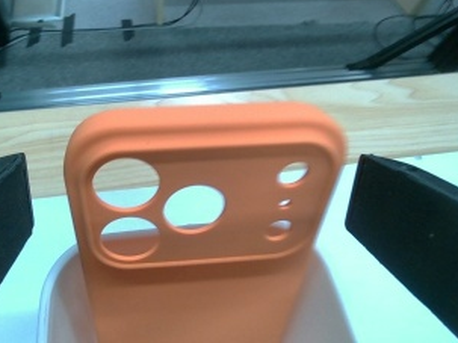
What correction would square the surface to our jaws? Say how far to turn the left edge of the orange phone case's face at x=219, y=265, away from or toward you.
Turn it away from me by 3°
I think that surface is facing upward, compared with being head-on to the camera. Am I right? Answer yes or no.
No
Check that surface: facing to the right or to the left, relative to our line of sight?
Right
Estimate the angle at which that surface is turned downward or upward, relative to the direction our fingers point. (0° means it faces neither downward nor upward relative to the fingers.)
Down by 17°
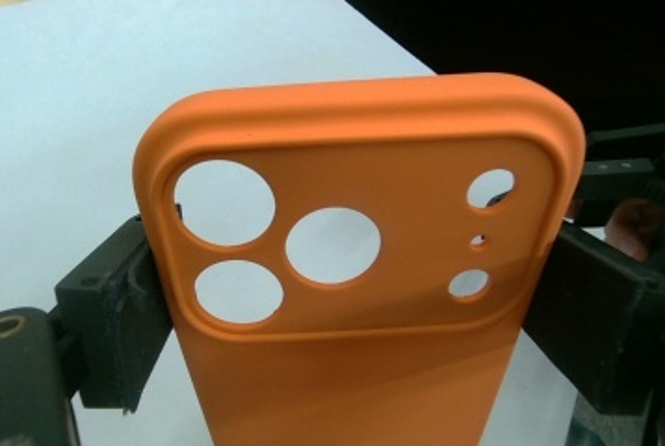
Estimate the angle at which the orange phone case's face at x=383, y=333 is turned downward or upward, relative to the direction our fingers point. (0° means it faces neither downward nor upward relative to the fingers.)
Down by 11°
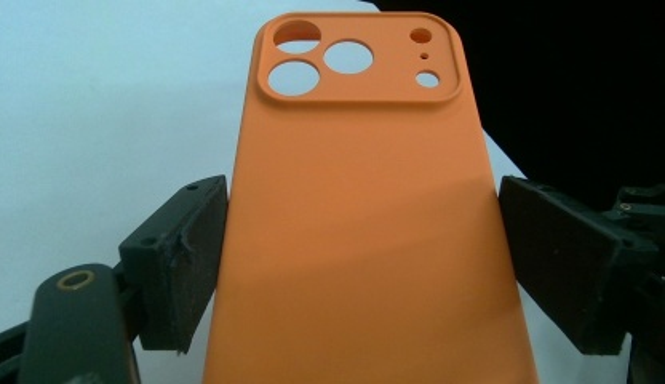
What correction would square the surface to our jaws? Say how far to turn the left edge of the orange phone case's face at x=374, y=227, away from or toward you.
Turn it toward me by 1°
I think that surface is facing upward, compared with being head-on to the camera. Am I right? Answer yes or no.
Yes
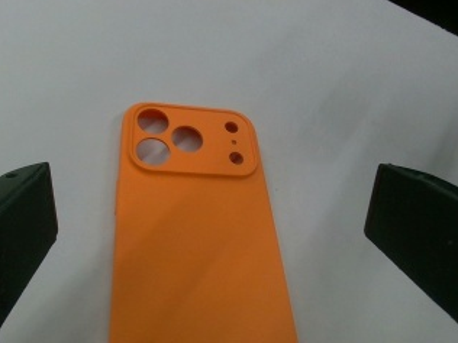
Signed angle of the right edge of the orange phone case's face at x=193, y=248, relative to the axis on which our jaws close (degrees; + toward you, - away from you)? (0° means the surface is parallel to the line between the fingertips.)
-10
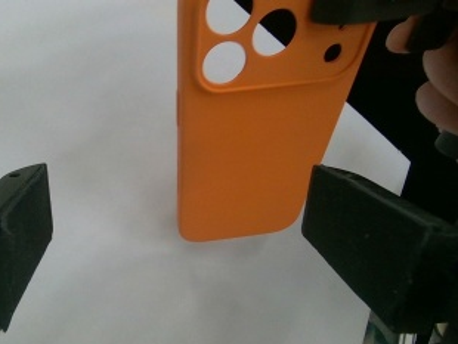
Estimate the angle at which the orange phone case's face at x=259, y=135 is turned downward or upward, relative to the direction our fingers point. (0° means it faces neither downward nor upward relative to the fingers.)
Down by 25°
